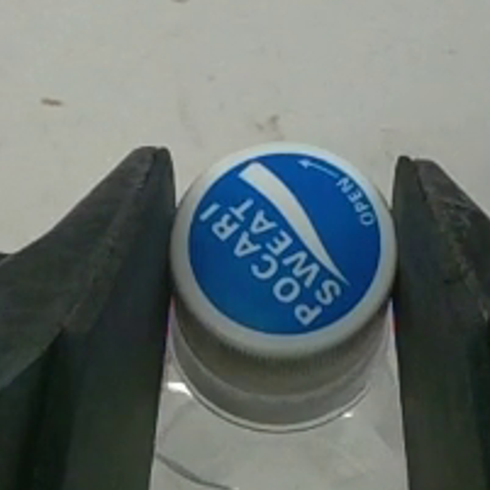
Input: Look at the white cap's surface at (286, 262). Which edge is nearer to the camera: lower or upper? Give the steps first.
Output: Normal (right, down, forward): [-0.03, -0.28, -0.96]
Result: the lower edge
